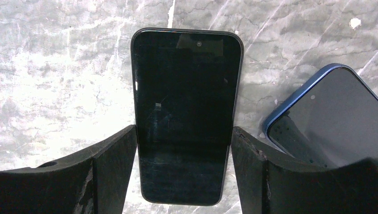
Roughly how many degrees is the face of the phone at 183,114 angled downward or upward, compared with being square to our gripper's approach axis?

up by 28°

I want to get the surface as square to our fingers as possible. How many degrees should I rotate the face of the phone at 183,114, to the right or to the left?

turn it right by 1°

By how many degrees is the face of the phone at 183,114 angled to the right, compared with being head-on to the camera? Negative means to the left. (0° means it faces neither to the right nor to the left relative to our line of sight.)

-4

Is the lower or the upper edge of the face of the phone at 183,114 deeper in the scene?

lower

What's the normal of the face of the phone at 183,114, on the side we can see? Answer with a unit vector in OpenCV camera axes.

[-0.03, 0.38, -0.92]

